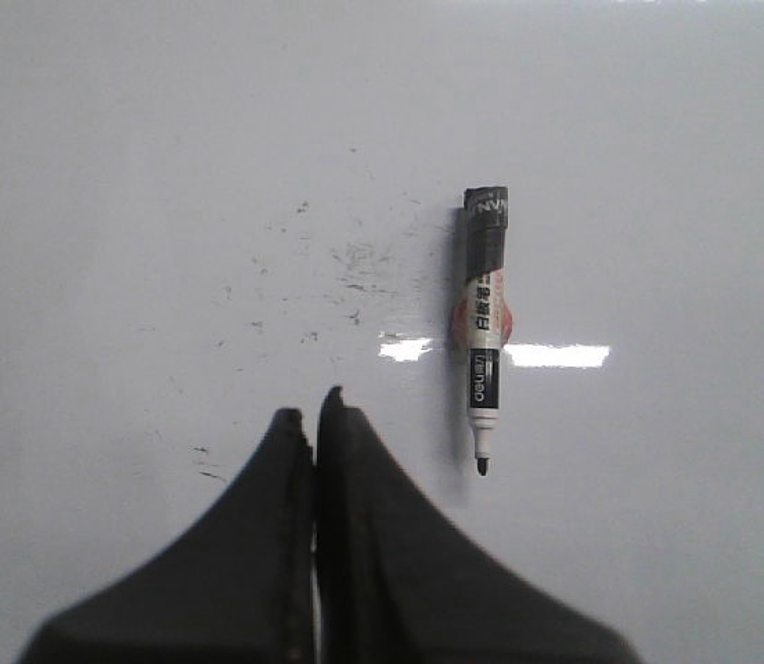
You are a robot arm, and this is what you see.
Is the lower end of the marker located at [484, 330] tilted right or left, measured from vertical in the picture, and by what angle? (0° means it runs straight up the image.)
1° left.
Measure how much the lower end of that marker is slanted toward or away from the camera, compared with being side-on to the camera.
6° toward.
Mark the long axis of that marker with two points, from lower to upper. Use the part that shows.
[482, 475] and [486, 187]
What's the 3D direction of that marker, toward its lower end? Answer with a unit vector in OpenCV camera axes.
(-0.04, 0.99, -0.10)
